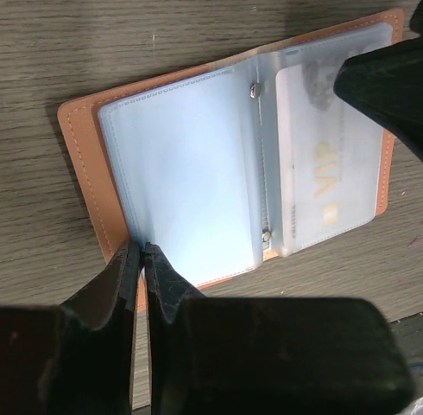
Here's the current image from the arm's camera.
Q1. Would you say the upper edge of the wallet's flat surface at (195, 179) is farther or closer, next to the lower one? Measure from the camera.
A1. Closer

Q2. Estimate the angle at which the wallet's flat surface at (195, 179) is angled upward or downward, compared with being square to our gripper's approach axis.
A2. 27° upward

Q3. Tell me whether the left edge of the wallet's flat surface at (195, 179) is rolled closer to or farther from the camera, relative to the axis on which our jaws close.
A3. Closer to the camera

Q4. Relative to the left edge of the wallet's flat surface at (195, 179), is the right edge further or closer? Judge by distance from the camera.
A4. Further

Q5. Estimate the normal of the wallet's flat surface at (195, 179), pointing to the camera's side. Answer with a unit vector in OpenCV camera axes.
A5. [0.40, 0.39, -0.83]

